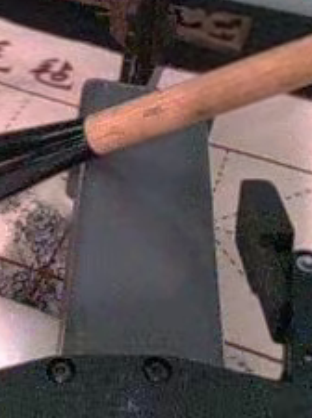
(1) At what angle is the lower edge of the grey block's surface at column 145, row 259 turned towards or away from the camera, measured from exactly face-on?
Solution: 36° towards
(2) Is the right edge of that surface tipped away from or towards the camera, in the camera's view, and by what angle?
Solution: 8° away
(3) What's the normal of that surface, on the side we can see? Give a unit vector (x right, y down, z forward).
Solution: [0.12, -0.63, -0.77]
